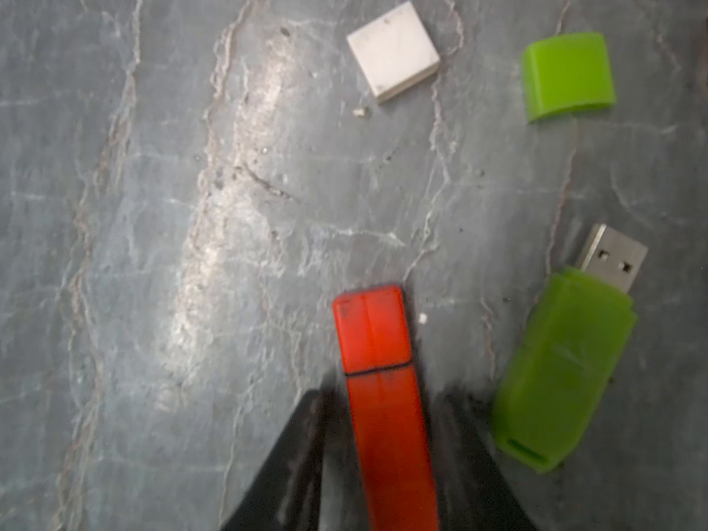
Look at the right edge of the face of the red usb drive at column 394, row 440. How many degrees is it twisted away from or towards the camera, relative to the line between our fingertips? 3° towards
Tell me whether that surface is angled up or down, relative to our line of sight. Down
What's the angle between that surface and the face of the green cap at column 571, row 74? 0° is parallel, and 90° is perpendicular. 4°
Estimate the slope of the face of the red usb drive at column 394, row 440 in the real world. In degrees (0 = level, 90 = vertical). 5°
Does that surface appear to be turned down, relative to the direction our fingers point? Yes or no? No
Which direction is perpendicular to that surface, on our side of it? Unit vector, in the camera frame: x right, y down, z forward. (-0.14, 0.08, -0.99)
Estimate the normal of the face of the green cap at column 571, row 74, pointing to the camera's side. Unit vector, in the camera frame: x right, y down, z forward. (-0.12, 0.15, -0.98)
